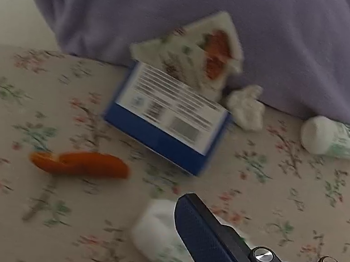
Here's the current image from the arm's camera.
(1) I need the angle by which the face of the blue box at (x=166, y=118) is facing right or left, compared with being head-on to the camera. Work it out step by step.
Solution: Normal (right, down, forward): [0.03, -0.08, -1.00]
Result: 0 degrees
